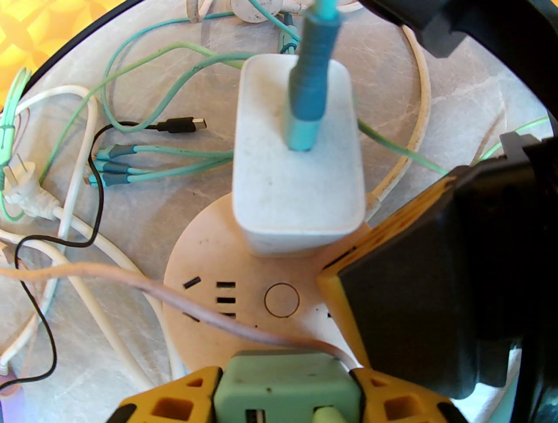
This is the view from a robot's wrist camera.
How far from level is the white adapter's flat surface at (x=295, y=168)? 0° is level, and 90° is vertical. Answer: 5 degrees
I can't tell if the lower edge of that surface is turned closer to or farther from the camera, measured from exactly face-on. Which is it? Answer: closer
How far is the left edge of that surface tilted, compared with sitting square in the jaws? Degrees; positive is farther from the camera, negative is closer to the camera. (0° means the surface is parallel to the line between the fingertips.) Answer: -2
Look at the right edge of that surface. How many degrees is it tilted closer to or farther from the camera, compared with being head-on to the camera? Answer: farther by 9 degrees
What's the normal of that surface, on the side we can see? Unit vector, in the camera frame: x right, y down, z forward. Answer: (0.09, -0.24, -0.97)
